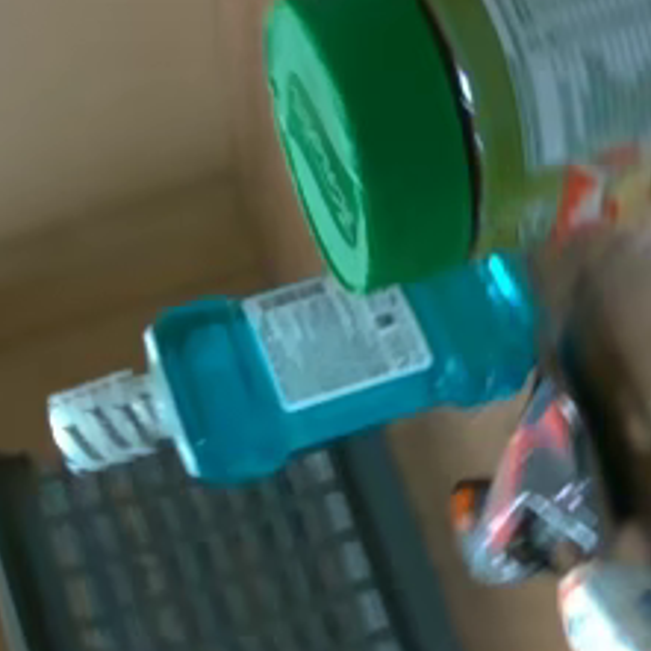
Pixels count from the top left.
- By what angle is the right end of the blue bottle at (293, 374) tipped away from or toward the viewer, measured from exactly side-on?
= 5° away
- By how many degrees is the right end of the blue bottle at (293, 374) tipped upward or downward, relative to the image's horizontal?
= 13° up
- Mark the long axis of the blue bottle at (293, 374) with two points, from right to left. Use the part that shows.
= (538, 316) and (53, 432)
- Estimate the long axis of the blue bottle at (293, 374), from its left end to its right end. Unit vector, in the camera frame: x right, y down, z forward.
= (0.97, -0.23, 0.12)
